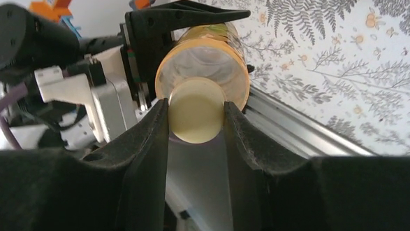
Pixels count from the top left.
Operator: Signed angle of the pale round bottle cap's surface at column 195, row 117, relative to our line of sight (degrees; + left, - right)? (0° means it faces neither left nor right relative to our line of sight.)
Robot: -2
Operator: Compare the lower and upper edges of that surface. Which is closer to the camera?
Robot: upper
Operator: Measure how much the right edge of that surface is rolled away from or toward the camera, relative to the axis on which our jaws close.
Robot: 3° away
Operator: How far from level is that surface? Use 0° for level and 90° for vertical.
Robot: 59°
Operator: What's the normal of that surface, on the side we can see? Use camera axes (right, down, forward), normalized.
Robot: [0.07, 0.36, -0.93]
